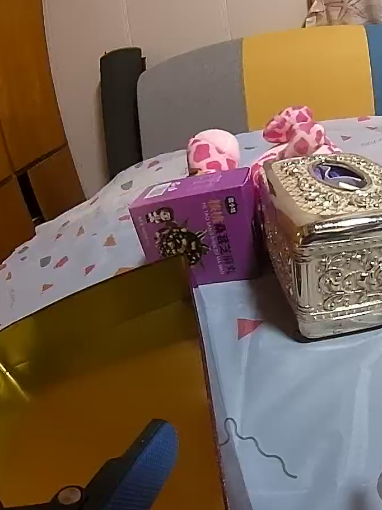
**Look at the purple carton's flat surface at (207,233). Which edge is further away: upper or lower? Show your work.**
Normal (right, down, forward): (-0.22, 0.51, -0.83)
Result: Lower

